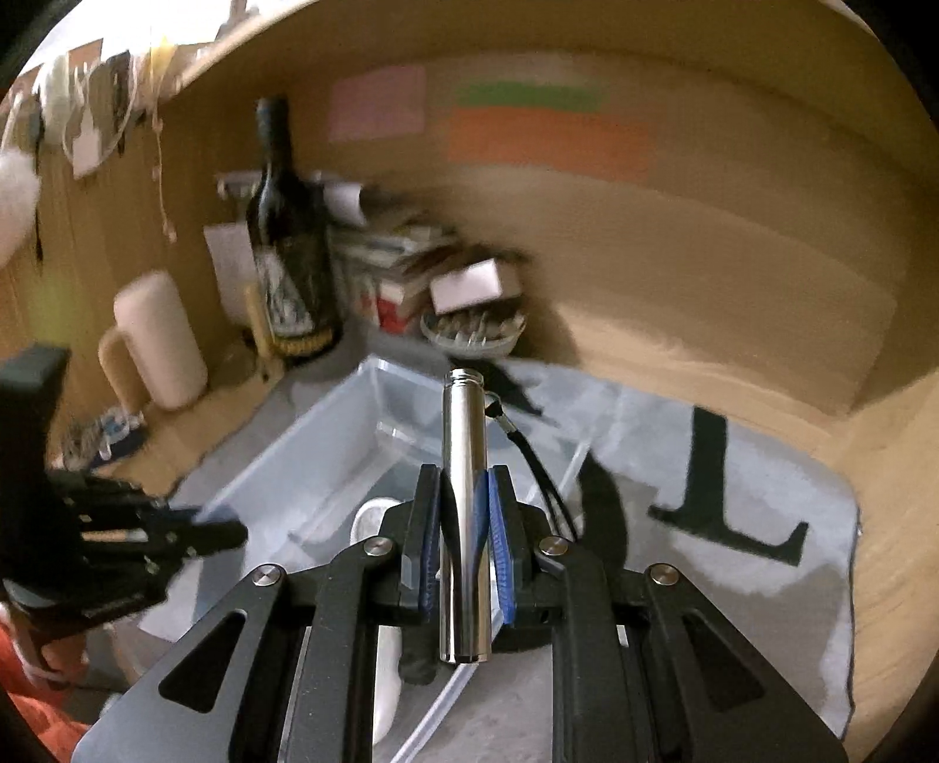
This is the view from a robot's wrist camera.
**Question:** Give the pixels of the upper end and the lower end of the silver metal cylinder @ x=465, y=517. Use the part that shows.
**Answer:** x=464, y=369 and x=465, y=663

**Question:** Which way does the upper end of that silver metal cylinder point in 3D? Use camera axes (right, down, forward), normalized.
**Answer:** x=-0.02, y=-0.84, z=0.54

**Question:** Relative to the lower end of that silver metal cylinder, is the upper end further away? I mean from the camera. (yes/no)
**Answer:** Yes.

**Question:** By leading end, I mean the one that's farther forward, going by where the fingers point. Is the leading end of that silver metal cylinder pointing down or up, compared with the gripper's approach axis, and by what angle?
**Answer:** 44° up.

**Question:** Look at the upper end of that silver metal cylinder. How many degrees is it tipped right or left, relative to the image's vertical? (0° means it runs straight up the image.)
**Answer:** 0°.

